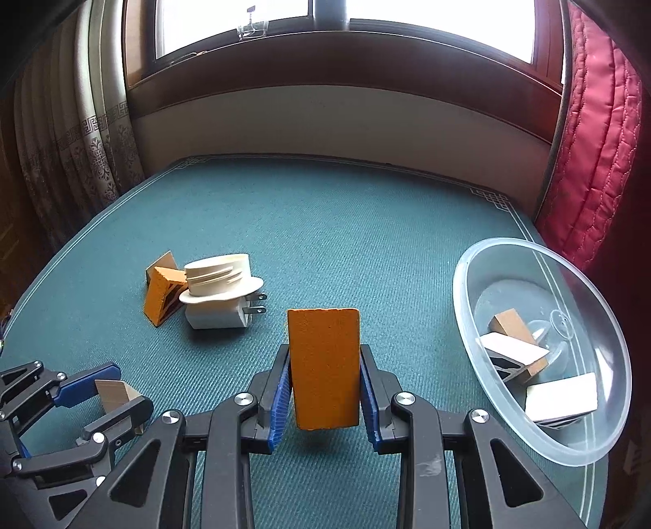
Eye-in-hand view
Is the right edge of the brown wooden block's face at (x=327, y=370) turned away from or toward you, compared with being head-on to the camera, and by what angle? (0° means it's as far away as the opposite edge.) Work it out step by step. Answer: Normal (right, down, forward): (0.04, -0.09, -1.00)
Result: 3° away from me
